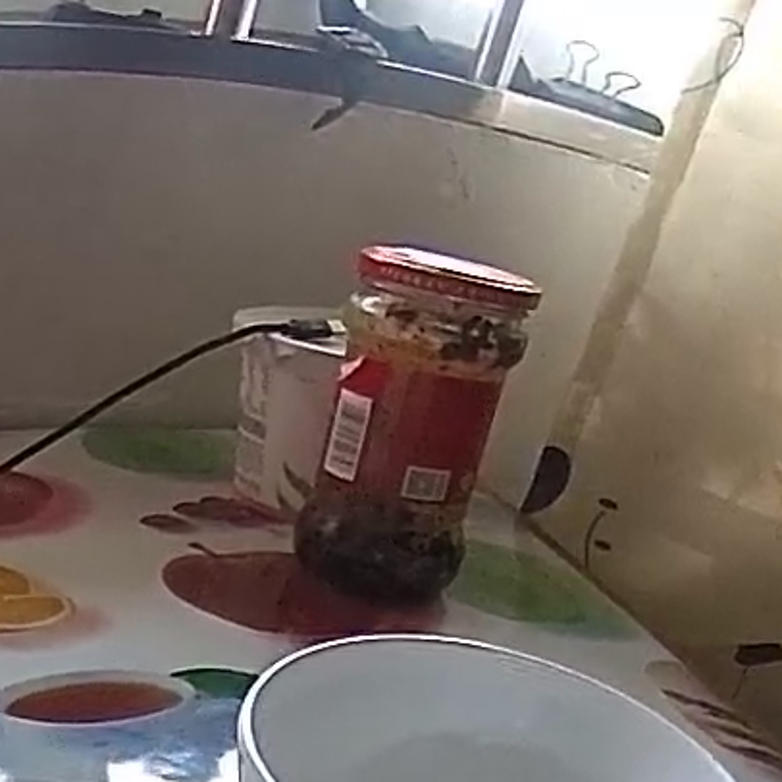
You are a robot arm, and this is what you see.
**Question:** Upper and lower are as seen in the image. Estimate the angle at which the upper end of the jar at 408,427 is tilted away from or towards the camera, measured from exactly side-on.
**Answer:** towards the camera by 14 degrees

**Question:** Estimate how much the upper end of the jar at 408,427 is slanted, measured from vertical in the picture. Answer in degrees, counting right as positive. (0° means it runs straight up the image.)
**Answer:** 11

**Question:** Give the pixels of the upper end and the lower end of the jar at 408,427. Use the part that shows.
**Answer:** 442,253 and 377,604

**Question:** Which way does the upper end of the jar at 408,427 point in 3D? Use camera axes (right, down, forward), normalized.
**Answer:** x=0.15, y=-0.97, z=-0.20

